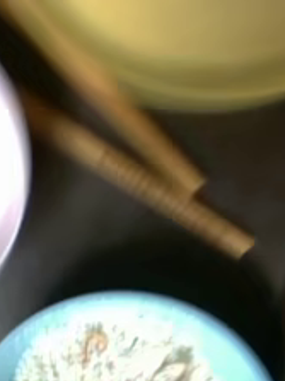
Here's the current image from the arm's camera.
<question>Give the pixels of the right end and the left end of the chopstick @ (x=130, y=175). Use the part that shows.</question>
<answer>(x=248, y=251) and (x=14, y=102)</answer>
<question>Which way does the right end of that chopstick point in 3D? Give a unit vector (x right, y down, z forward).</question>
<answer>(0.84, 0.55, 0.04)</answer>
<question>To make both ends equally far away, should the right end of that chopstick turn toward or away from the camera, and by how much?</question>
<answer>turn it 1 deg toward the camera</answer>
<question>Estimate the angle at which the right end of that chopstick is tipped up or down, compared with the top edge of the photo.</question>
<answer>33 deg down</answer>
